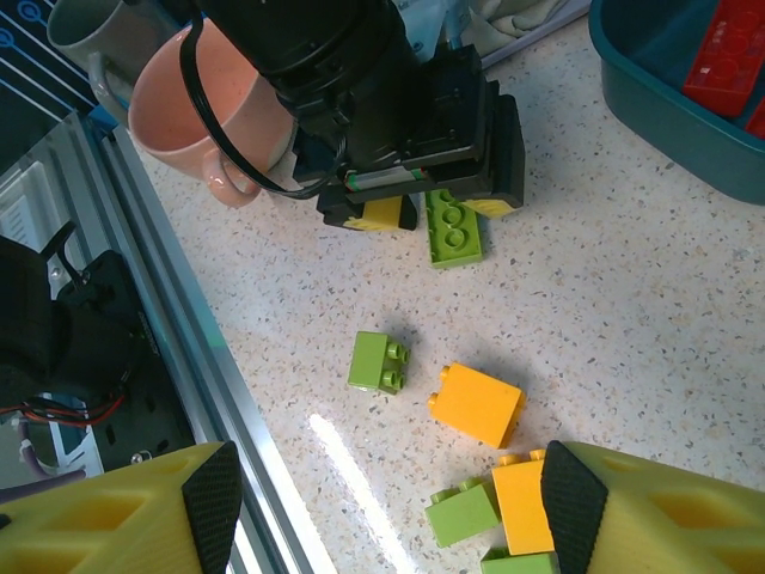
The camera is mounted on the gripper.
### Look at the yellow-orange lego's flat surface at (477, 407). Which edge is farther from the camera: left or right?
Left

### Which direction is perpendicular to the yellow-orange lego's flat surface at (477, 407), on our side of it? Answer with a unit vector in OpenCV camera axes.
x=-0.36, y=-0.32, z=-0.88

